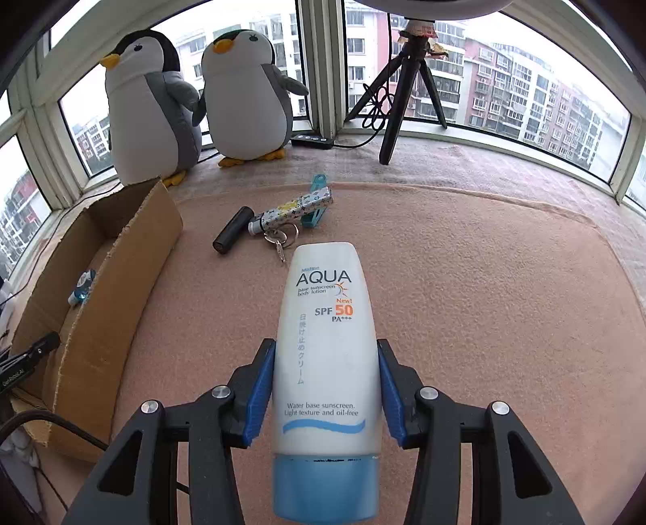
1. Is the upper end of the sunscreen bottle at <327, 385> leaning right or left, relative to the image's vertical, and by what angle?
1 deg right.
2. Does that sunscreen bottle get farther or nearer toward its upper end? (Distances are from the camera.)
Farther.
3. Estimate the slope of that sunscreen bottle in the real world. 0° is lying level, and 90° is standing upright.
2 deg.
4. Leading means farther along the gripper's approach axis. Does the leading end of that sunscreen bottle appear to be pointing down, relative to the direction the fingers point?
No.
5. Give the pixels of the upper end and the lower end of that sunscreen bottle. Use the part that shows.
<329, 242> and <324, 524>
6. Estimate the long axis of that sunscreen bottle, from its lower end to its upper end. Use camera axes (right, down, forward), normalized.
[0.03, -0.78, 0.62]
